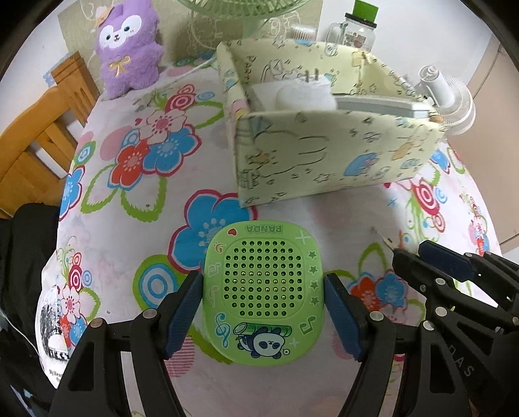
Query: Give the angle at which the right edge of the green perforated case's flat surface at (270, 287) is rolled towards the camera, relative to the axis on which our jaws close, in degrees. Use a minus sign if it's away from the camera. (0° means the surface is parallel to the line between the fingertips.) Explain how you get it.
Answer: Normal (right, down, forward): (-0.02, -0.46, -0.89)
Line between the fingertips: (1.00, 0.01, 0.00)
Result: 2
